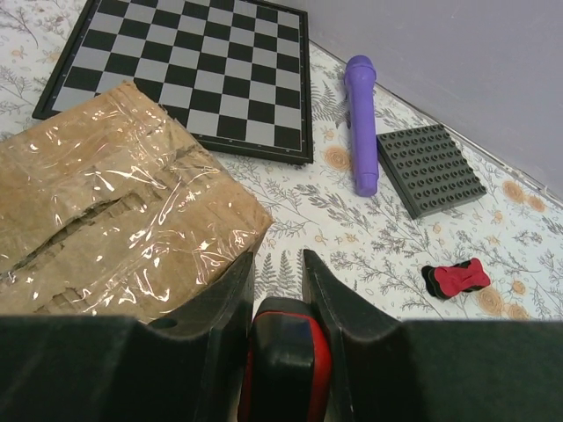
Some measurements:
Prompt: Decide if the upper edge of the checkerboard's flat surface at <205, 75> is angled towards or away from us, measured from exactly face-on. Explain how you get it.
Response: Normal (right, down, forward): (0.24, -0.46, -0.85)
Result: away

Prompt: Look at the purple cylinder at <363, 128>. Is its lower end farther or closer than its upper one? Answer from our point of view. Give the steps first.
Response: Ends: lower <367, 196>; upper <359, 55>
Axis, upper to lower (right, down, forward): (-0.06, 0.90, -0.43)
Result: closer

